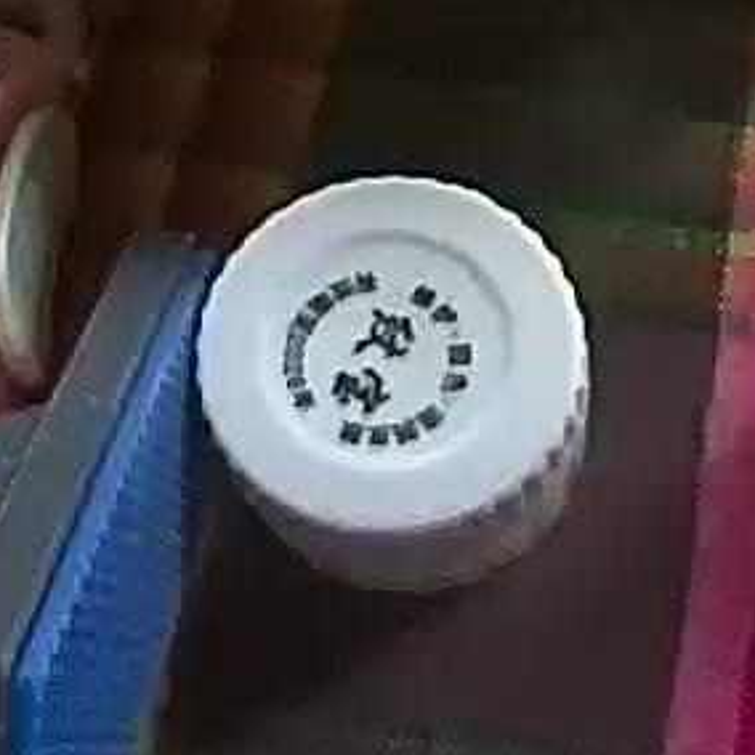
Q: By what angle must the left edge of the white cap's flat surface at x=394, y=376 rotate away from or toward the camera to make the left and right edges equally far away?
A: Turn it toward the camera by 6°
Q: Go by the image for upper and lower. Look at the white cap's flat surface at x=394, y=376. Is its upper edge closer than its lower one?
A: Nope
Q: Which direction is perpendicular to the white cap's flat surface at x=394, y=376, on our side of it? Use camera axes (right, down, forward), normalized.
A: [-0.10, -0.24, -0.96]
